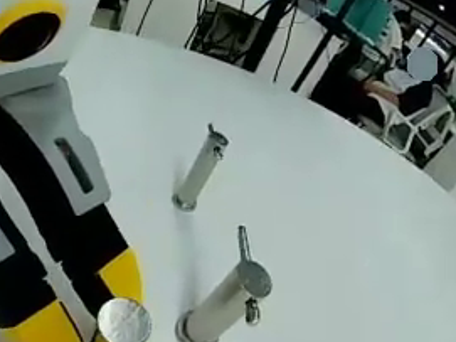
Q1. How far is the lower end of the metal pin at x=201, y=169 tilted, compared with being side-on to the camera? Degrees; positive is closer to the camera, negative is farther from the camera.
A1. -36

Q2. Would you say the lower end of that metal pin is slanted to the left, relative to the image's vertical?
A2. yes

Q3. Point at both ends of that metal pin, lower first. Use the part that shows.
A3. x=179, y=207 and x=222, y=132

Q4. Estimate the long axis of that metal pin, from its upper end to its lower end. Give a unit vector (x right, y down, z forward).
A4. x=-0.46, y=0.70, z=0.55

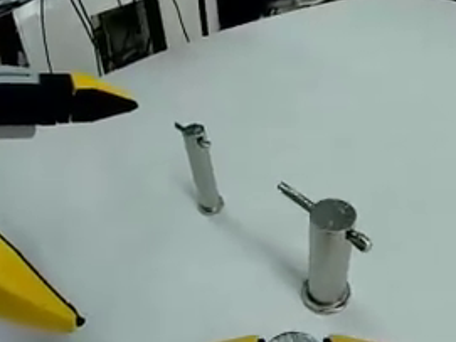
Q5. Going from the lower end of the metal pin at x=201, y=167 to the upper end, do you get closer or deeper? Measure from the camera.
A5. closer

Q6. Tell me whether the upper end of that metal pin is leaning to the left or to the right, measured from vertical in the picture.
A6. left

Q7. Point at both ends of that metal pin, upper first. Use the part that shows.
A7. x=191, y=120 and x=212, y=213

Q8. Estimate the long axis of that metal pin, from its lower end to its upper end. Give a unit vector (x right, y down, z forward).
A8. x=-0.13, y=-0.77, z=-0.62

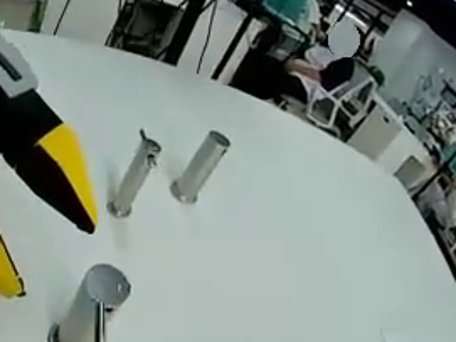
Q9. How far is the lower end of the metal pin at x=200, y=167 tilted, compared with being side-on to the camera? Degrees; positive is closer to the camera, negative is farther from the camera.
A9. -29

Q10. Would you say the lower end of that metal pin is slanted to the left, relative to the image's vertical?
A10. yes

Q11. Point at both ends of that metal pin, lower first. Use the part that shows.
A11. x=179, y=199 and x=222, y=134

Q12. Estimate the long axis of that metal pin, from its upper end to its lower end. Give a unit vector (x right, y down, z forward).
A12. x=-0.54, y=0.72, z=0.44

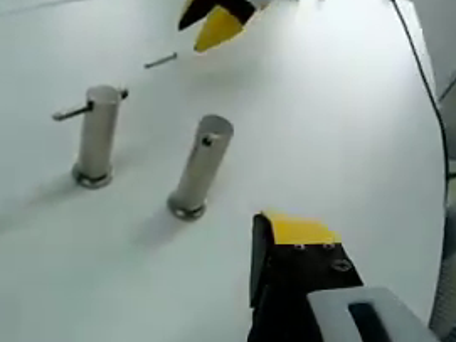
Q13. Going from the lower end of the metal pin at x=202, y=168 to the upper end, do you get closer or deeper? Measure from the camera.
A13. closer

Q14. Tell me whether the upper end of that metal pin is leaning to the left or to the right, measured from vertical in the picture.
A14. right

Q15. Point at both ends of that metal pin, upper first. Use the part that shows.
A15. x=221, y=117 and x=180, y=218

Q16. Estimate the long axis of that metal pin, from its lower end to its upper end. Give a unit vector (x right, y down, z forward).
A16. x=0.32, y=-0.70, z=-0.64

